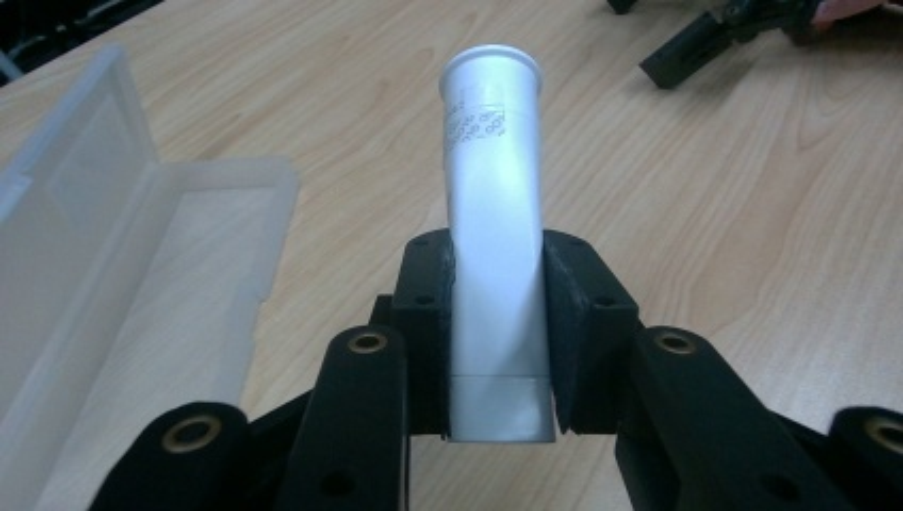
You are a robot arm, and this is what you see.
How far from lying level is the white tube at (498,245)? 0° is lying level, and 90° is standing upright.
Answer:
18 deg
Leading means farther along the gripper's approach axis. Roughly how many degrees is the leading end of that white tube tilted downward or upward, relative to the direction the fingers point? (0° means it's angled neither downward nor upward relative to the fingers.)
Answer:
56 deg up
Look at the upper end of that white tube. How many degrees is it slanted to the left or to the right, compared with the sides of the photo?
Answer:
1 deg left
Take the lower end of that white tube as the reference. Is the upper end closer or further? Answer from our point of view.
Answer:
further
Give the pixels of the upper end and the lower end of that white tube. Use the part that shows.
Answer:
(495,45) and (500,443)
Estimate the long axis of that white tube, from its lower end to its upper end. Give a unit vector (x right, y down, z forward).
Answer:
(0.01, -0.96, 0.27)
